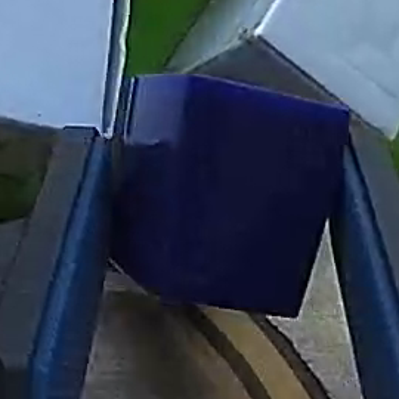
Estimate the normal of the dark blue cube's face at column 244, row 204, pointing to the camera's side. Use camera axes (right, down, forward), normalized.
(0.19, 0.28, -0.94)
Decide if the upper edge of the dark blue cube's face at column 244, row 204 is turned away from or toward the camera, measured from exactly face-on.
Toward
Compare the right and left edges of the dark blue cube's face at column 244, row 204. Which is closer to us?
Left
